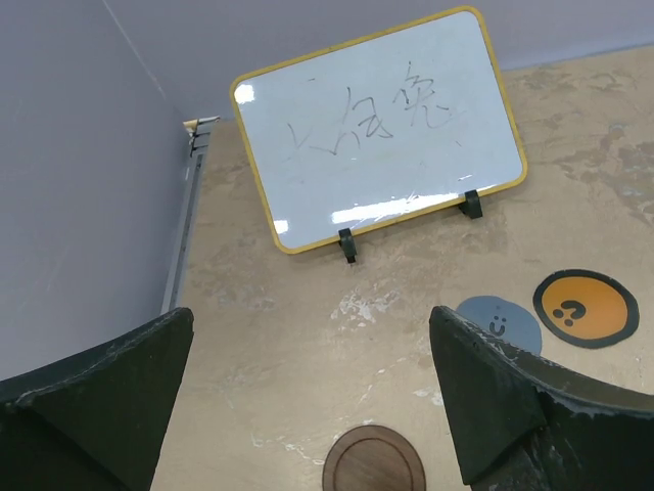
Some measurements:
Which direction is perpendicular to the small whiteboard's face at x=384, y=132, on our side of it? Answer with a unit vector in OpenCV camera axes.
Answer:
x=-0.04, y=-0.01, z=-1.00
